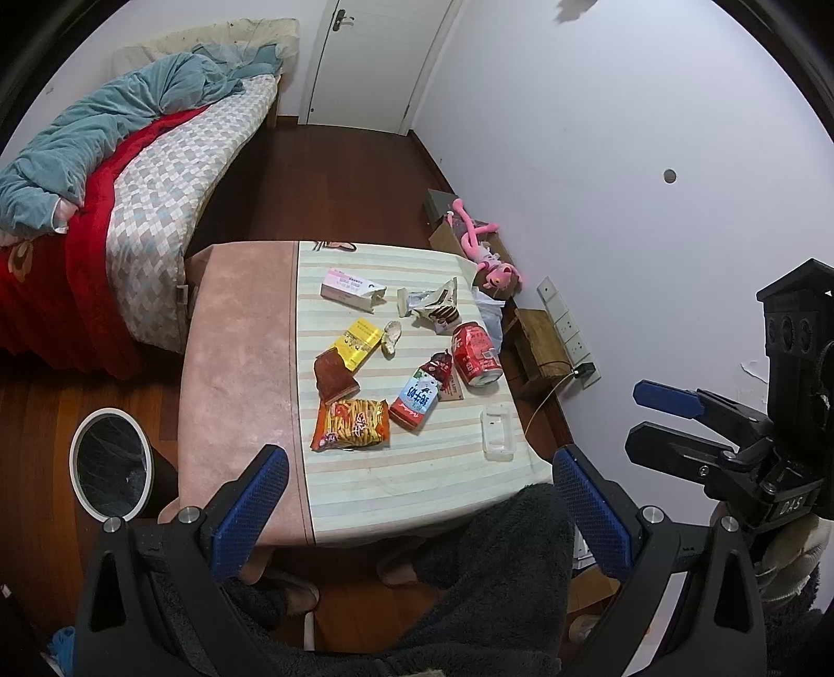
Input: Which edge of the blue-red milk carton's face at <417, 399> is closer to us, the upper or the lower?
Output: Lower
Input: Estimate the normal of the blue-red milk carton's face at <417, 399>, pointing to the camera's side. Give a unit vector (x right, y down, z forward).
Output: [0.31, -0.53, -0.79]
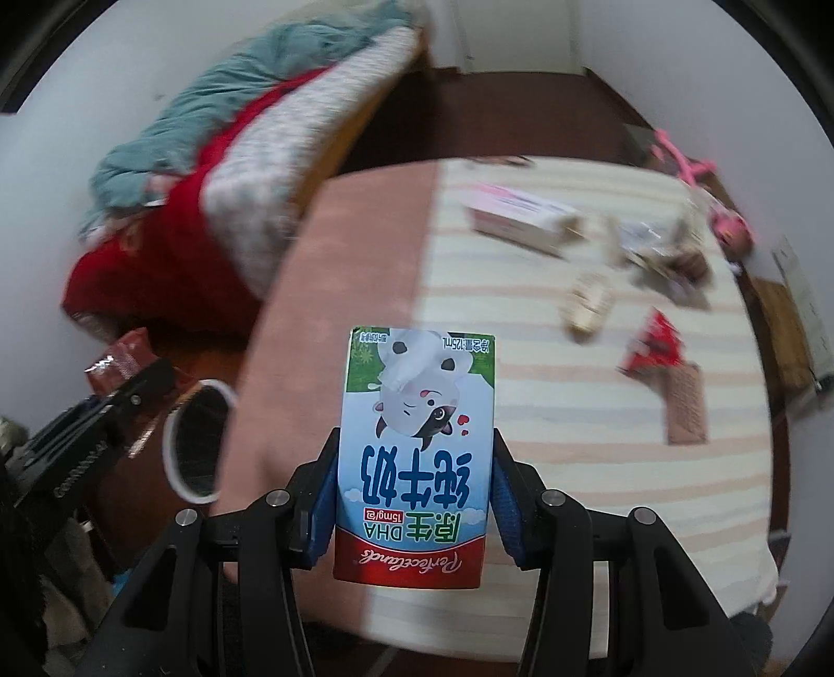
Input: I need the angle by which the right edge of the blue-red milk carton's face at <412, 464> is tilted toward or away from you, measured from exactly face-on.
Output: Away by 1°
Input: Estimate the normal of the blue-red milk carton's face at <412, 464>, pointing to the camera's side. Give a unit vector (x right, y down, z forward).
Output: [0.03, -0.31, -0.95]
